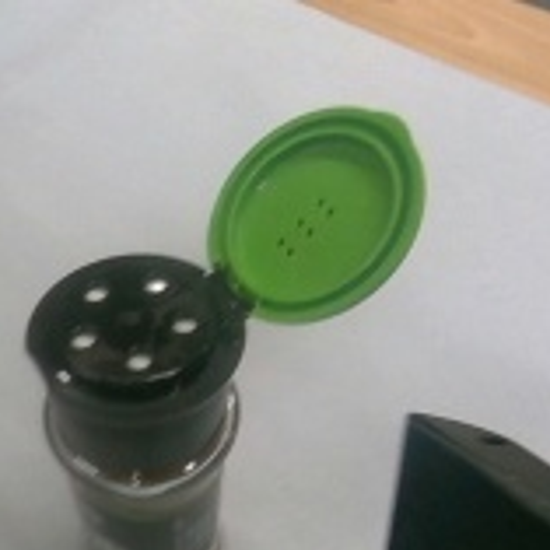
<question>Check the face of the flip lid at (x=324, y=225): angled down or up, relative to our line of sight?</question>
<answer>up</answer>
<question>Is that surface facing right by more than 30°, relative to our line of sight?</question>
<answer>no</answer>
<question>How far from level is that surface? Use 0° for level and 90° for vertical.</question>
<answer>40°</answer>
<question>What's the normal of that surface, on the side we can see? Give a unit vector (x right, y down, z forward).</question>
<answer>(-0.40, -0.23, -0.89)</answer>
